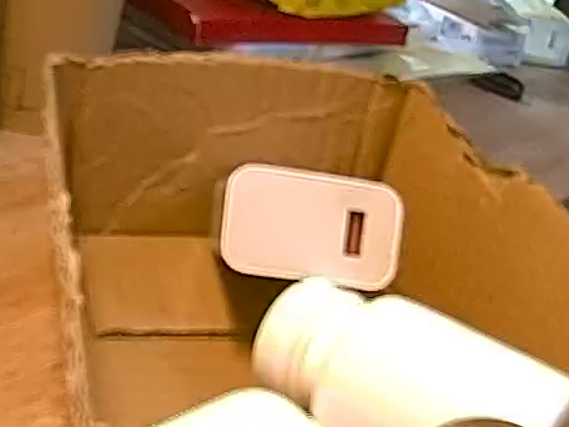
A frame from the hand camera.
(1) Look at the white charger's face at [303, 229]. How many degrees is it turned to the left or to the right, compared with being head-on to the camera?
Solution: right by 8 degrees
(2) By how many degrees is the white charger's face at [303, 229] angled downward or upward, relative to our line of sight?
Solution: up by 1 degree
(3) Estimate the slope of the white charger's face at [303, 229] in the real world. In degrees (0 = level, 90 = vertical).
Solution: 60 degrees
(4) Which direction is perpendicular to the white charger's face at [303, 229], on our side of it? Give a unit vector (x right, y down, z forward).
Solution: (0.11, -0.03, -0.99)
